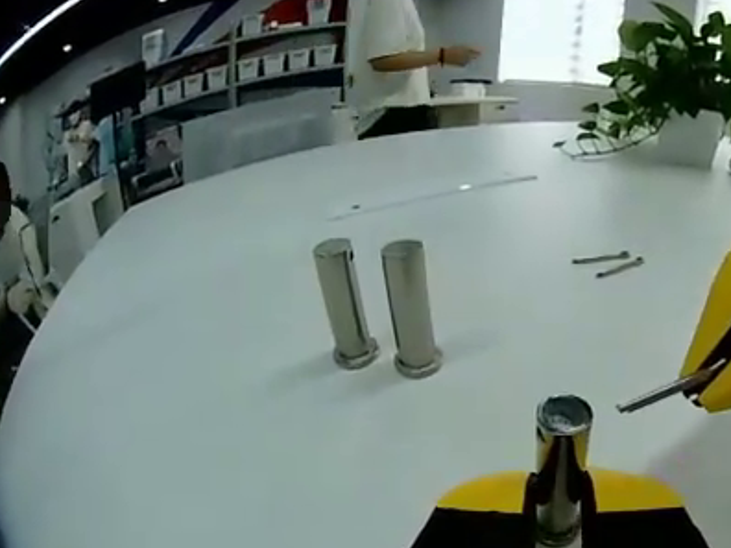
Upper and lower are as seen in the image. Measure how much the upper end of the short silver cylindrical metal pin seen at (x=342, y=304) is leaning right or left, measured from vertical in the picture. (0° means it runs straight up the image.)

12° left

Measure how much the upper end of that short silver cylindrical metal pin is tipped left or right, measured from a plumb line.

0°

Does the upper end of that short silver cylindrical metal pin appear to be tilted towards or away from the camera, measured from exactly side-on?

Towards the camera

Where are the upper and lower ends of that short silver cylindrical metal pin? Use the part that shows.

(x=330, y=239) and (x=359, y=368)

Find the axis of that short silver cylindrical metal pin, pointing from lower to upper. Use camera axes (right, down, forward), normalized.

[-0.15, -0.89, -0.44]

